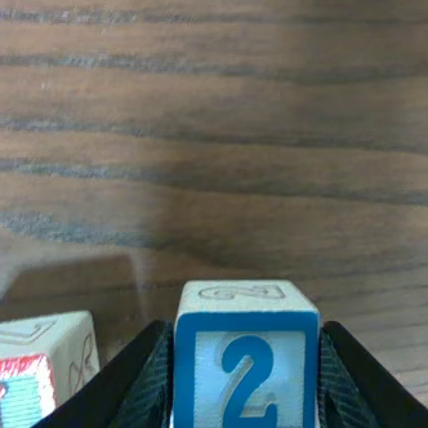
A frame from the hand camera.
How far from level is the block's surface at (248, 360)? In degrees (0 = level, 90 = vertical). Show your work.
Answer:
Normal (right, down, forward): x=0.02, y=0.04, z=-1.00
Up: x=0.02, y=0.04, z=-1.00
Result: 0 degrees
